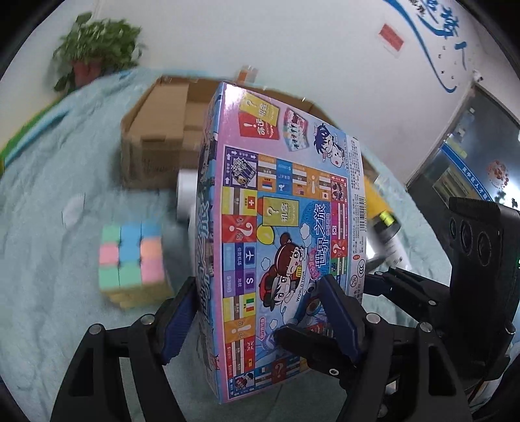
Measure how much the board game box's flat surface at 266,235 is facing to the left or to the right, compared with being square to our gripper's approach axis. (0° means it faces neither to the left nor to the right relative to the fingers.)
right by 31°
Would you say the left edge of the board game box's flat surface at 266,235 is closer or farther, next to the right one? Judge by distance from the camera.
closer
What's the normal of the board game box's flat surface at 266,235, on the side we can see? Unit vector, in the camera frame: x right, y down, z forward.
(0.50, -0.07, -0.86)
